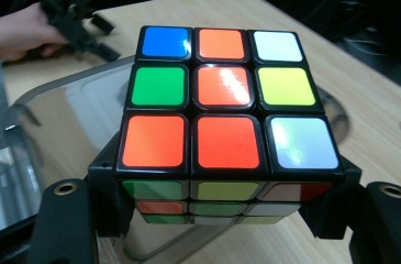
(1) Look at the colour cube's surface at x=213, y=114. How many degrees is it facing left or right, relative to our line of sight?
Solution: 8° right
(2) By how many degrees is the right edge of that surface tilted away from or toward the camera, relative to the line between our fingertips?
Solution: 1° away from the camera
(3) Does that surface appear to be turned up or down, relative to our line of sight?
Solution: Up
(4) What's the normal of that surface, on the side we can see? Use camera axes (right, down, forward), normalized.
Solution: x=0.07, y=-0.48, z=-0.87
